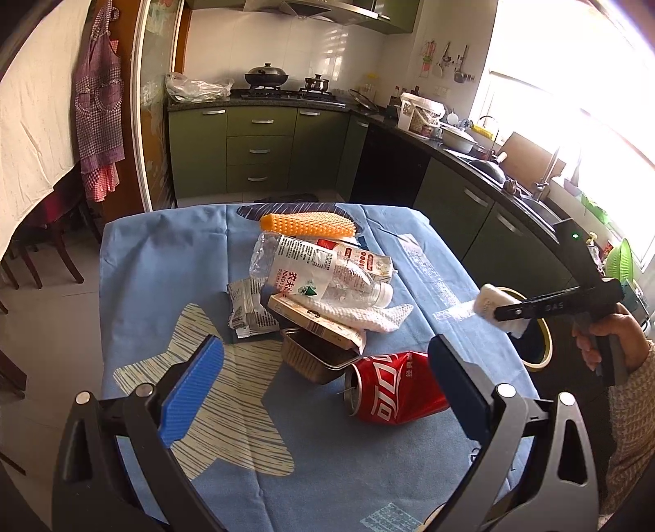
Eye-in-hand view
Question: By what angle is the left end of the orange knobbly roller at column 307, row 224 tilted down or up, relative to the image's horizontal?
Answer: Up by 2 degrees.

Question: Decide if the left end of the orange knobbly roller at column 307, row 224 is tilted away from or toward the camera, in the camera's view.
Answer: Toward the camera.

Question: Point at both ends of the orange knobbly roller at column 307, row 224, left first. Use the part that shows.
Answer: column 260, row 223 and column 355, row 226

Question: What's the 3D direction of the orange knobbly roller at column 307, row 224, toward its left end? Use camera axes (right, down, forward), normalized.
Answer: x=-0.87, y=0.04, z=-0.49

